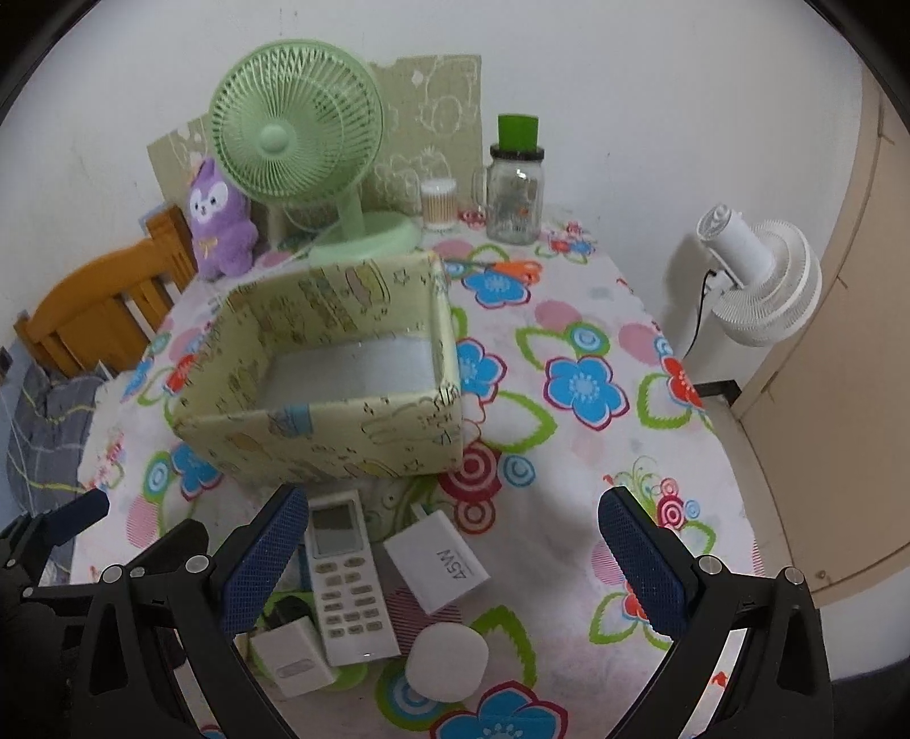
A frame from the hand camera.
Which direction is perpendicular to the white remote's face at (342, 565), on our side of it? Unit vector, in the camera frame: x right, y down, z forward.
(0.00, -0.75, -0.66)
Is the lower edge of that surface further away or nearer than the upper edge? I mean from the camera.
Nearer.
